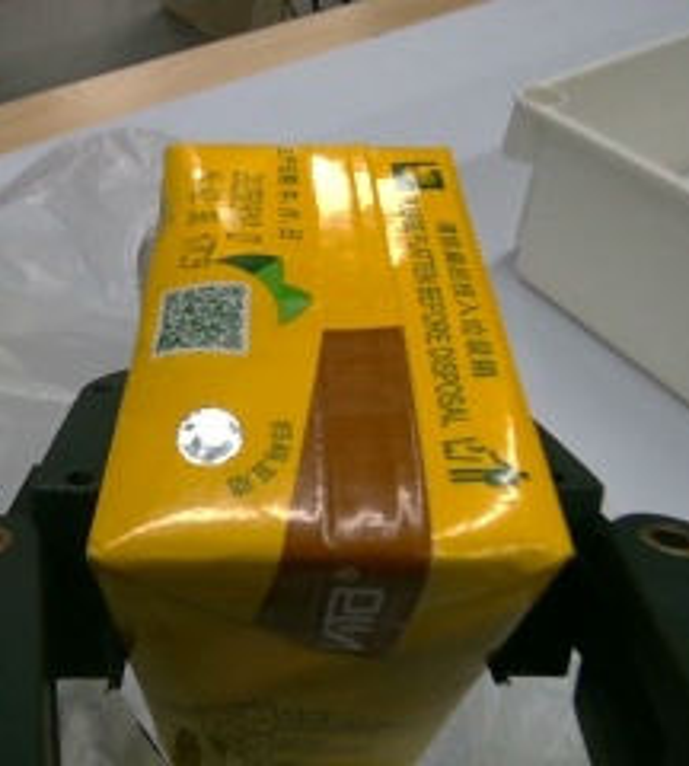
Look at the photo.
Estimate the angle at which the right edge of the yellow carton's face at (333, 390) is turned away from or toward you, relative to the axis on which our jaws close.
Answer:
1° toward.
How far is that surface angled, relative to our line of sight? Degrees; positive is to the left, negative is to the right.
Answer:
-9
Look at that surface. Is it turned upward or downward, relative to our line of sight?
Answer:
Up.
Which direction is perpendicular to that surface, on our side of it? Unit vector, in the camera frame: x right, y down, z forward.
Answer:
(0.13, -0.61, -0.78)
